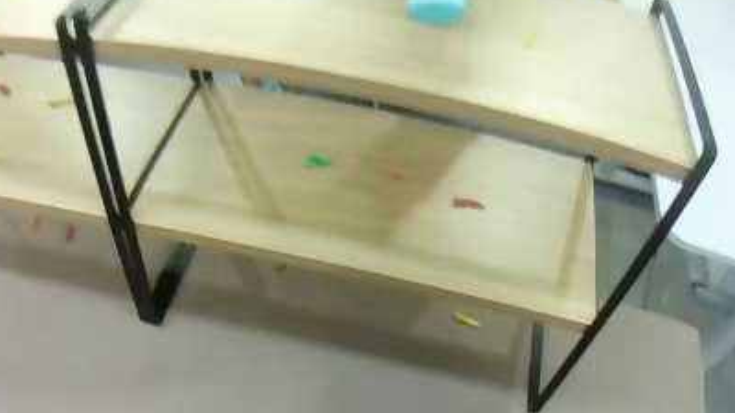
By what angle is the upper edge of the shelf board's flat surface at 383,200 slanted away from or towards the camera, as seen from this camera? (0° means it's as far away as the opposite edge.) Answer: 42° away from the camera.
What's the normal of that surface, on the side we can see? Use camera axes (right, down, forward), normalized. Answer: [0.10, -0.66, -0.75]
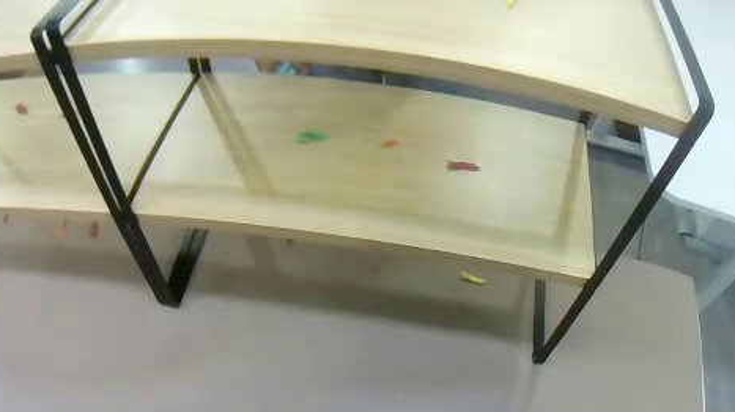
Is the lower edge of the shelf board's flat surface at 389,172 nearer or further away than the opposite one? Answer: Nearer.
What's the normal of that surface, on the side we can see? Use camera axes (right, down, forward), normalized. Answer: [0.02, -0.63, -0.78]
